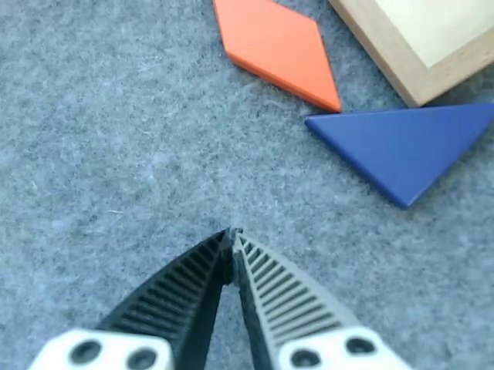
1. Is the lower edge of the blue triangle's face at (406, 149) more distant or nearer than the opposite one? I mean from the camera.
Nearer
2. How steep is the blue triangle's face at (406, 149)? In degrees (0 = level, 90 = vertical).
1°
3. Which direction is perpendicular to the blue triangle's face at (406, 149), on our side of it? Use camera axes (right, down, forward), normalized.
x=-0.18, y=-0.07, z=-0.98
